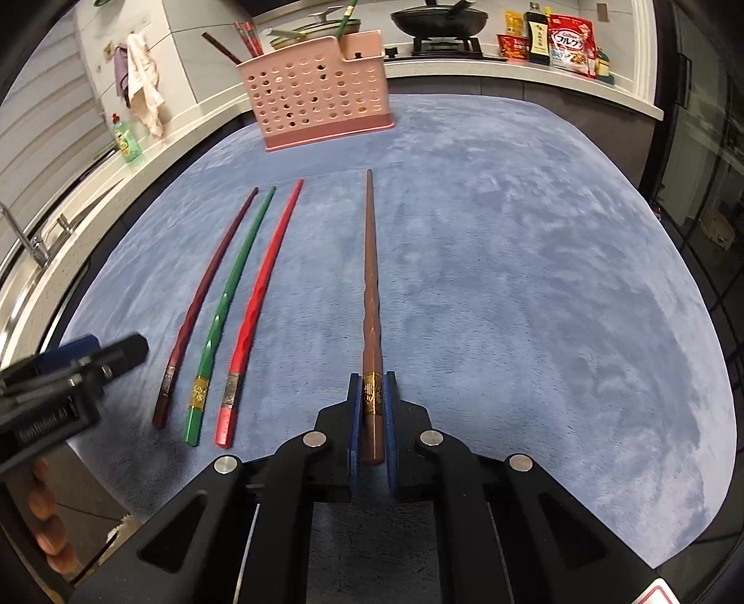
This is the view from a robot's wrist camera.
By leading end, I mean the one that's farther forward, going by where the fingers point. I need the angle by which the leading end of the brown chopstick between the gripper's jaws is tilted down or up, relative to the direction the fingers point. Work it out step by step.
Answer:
Ends: upper (369, 169); lower (374, 464)
Axis, lower to upper (right, down, forward): x=-0.01, y=-0.76, z=0.65
Fingers: x=0.01, y=-0.22, z=0.98
Result: up by 37 degrees
